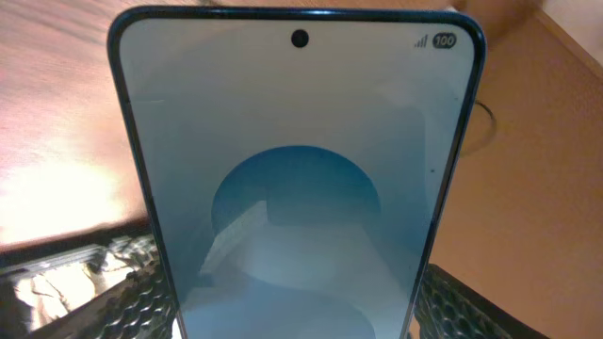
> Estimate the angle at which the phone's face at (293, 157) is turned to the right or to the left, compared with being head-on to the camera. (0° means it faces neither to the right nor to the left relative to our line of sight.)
0°
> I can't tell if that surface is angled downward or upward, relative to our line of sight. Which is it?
down
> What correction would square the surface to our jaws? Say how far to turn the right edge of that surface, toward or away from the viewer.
turn it 2° toward the viewer
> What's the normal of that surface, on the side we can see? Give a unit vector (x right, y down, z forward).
[0.03, 0.44, -0.90]
